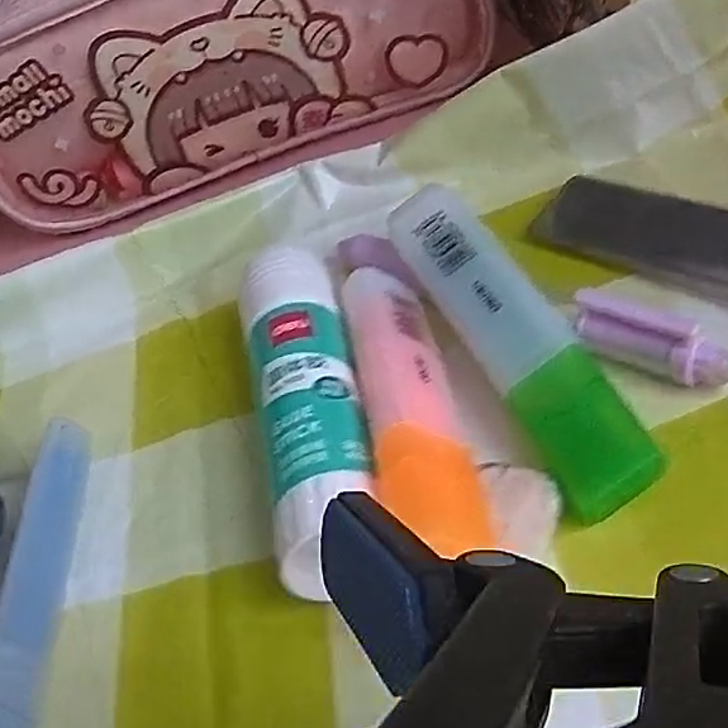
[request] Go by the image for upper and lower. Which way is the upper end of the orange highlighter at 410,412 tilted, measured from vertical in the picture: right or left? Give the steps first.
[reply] Ends: upper 367,263; lower 449,561
Result: left
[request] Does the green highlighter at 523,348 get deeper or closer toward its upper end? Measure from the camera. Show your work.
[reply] Ends: upper 404,202; lower 635,497
Axis, lower to upper (right, down, forward): [-0.41, -0.65, 0.64]
Result: deeper
